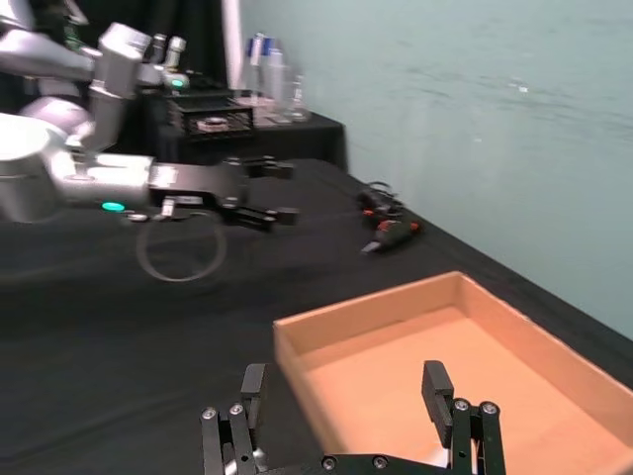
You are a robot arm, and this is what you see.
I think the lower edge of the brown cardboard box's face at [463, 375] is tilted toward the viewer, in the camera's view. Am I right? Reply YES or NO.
YES
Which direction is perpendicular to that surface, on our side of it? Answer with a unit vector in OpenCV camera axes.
[0.03, -0.88, -0.47]
